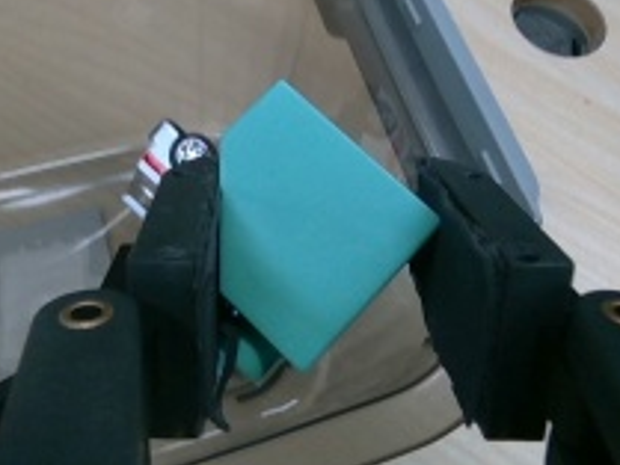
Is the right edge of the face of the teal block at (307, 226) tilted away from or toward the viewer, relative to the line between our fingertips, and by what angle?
Toward by 8°
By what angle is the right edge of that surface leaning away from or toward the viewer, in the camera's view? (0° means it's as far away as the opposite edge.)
Toward by 4°
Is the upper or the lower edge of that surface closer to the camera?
Lower
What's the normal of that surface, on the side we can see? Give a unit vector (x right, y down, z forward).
x=-0.07, y=-0.22, z=-0.97
